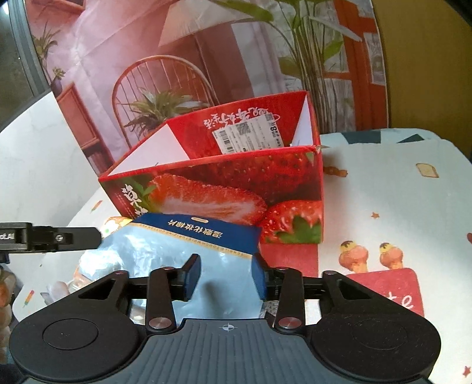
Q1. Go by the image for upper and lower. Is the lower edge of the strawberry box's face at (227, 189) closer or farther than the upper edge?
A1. farther

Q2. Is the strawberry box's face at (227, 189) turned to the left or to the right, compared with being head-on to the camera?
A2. to the left

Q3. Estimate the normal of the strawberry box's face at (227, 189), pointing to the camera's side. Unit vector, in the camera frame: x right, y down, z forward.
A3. x=-0.26, y=0.63, z=-0.74

